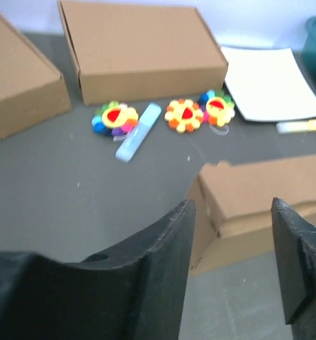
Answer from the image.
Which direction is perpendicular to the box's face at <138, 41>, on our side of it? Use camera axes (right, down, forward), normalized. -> x=0.09, y=-0.50, z=-0.86
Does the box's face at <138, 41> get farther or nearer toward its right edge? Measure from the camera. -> farther
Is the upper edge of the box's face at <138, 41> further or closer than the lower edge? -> further
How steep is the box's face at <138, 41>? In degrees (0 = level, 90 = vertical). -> 1 deg
